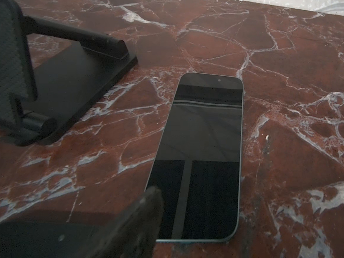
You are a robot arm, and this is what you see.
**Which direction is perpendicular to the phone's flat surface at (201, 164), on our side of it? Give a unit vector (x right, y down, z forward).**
[-0.16, -0.51, -0.85]

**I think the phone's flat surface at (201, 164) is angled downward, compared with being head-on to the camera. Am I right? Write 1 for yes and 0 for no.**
0

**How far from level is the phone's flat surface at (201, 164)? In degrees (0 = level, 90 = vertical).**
2°.

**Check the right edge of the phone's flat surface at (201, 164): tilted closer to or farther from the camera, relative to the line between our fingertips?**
Farther.

